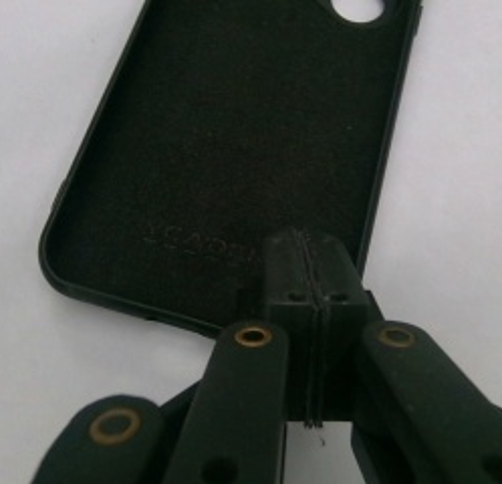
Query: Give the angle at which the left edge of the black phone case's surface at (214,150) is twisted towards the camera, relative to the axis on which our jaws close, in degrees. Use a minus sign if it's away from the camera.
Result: 4
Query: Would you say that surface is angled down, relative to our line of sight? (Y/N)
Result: N
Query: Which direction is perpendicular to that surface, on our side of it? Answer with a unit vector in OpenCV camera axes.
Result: (0.05, -0.30, -0.95)
